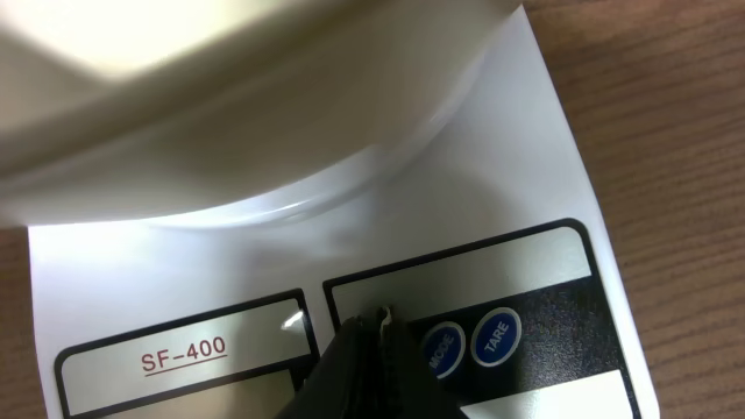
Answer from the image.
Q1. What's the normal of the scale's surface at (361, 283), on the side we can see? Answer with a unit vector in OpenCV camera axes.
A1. (-0.07, -0.09, -0.99)

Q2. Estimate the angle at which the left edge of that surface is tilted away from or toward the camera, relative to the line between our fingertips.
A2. away from the camera by 3 deg

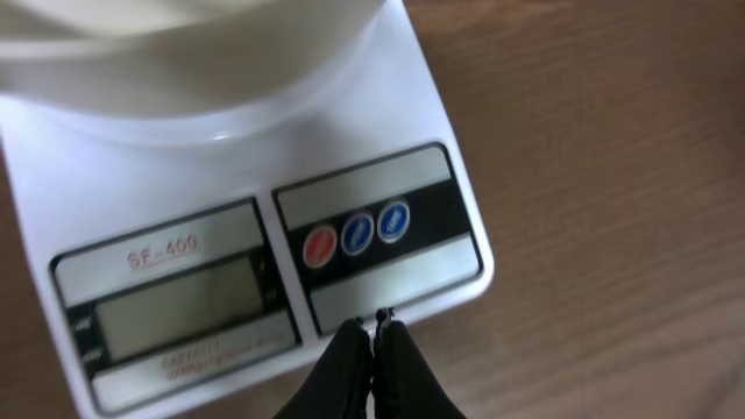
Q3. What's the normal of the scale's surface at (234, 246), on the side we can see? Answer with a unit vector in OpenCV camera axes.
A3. (0.16, -0.10, -0.98)

